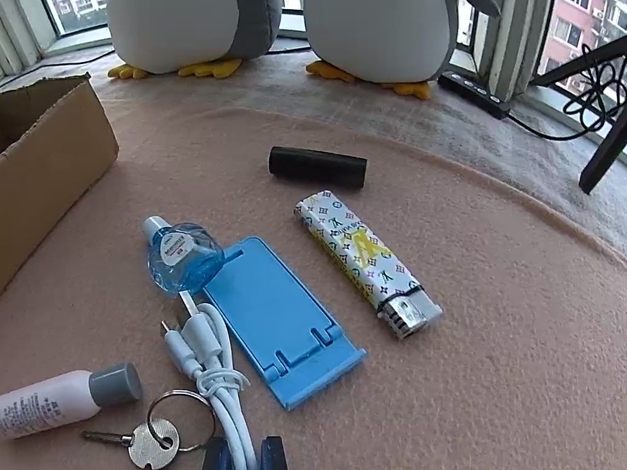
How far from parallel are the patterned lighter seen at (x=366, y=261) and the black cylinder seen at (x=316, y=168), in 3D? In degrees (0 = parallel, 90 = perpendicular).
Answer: 44 degrees
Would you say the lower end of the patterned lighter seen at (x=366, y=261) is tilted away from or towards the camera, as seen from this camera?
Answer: Towards
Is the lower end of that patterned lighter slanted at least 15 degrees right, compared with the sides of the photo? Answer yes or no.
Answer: Yes
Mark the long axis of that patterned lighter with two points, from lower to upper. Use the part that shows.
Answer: (x=421, y=332) and (x=306, y=194)
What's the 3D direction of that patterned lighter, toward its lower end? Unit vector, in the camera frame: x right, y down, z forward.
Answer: (0.53, 0.64, -0.55)
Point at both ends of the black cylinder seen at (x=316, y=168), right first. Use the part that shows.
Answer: (x=365, y=177) and (x=267, y=161)
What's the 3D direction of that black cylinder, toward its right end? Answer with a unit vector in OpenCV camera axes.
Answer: (0.97, 0.19, -0.14)
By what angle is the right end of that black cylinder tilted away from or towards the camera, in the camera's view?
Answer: Towards by 9 degrees
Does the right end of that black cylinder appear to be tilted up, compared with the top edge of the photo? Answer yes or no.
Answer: No
